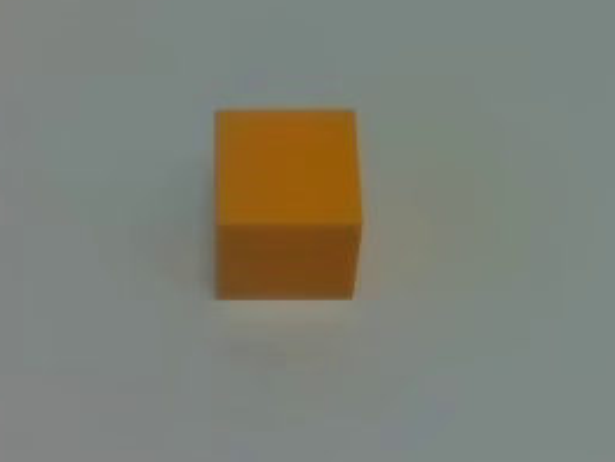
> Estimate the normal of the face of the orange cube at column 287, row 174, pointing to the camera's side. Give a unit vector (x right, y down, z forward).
(0.05, -0.58, -0.81)
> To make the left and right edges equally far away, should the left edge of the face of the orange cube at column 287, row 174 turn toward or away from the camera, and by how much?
turn it 3° away from the camera
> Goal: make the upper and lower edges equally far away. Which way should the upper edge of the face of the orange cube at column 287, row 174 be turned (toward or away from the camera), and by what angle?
turn it 38° toward the camera
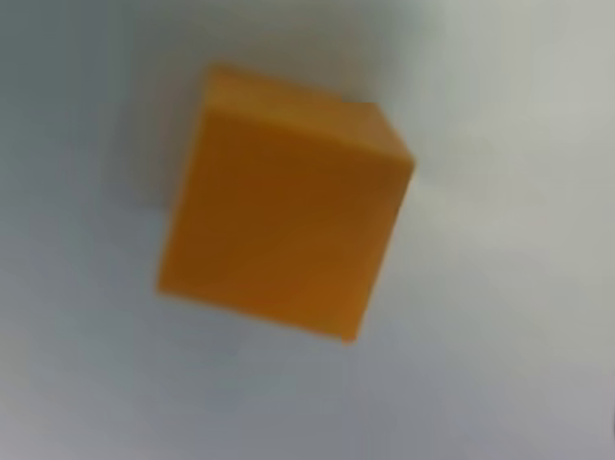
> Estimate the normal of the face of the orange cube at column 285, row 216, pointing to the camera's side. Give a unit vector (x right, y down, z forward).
(0.05, 0.39, -0.92)
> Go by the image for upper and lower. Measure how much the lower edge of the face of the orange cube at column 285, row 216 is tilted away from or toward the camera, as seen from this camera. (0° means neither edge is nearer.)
22° away
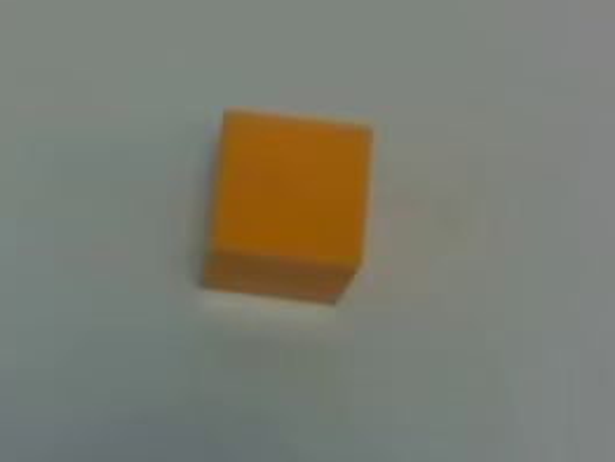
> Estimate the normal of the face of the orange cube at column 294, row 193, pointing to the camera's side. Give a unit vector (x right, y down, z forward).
(0.16, -0.33, -0.93)
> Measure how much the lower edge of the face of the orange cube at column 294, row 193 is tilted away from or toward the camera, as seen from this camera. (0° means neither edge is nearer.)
21° toward
